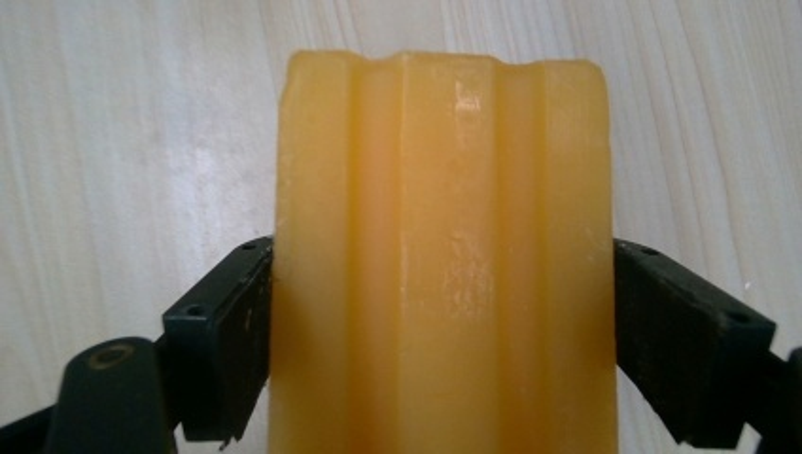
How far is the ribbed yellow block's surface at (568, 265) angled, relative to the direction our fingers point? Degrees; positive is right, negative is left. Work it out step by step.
Normal (right, down, forward): x=0.00, y=-0.03, z=-1.00
Fingers: x=-0.01, y=-0.29, z=0.96
Result: -1

